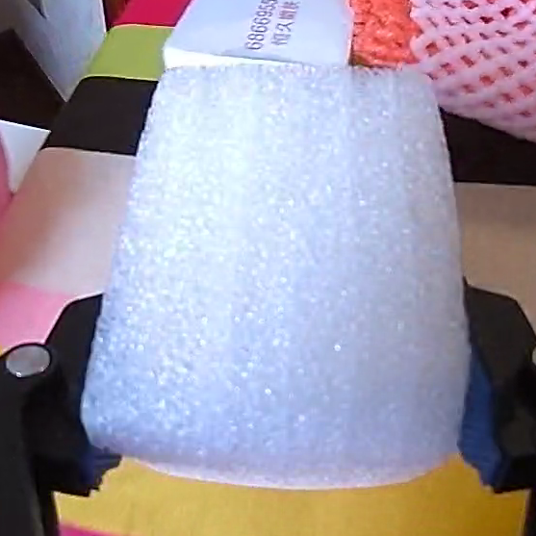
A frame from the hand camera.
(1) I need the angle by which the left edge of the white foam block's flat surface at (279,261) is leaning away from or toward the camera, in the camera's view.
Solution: 2° toward
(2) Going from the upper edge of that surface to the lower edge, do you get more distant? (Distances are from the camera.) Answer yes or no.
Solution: no
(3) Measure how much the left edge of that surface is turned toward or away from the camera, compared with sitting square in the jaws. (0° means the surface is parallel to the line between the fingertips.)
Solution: 2° toward
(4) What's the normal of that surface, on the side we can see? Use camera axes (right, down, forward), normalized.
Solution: [0.02, -0.41, -0.91]
